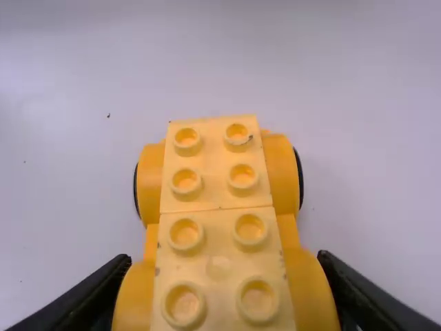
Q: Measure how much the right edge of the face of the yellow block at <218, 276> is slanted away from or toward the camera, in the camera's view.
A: toward by 4 deg
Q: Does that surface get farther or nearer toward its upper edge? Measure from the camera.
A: farther
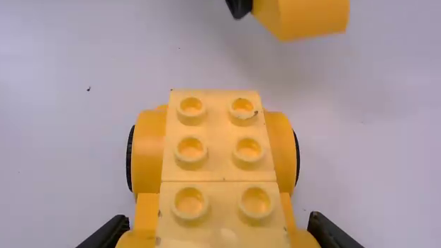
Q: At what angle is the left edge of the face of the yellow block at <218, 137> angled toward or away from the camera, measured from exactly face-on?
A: toward by 4 deg
